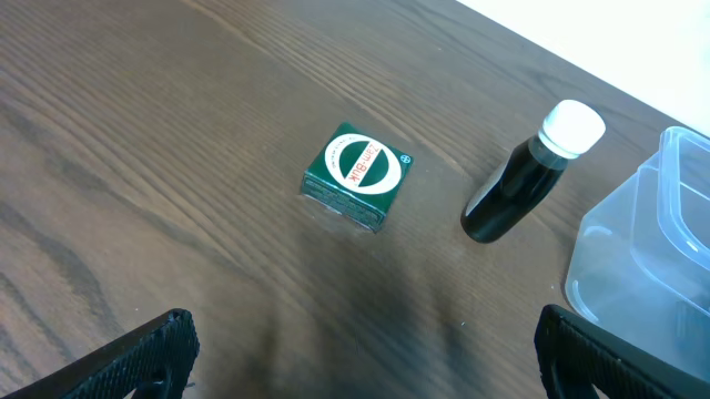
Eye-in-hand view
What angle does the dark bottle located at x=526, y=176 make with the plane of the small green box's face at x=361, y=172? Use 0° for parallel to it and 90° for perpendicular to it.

85°

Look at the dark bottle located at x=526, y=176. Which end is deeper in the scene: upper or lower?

The lower end

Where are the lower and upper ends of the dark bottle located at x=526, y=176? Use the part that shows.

x=469, y=235 and x=591, y=109

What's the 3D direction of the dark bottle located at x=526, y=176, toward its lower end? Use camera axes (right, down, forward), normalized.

(-0.30, 0.62, 0.73)

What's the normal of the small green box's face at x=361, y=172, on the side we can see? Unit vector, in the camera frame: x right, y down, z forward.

(0.26, -0.57, -0.78)

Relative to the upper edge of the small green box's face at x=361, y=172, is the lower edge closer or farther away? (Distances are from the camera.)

Closer

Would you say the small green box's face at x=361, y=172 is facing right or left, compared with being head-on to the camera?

Right

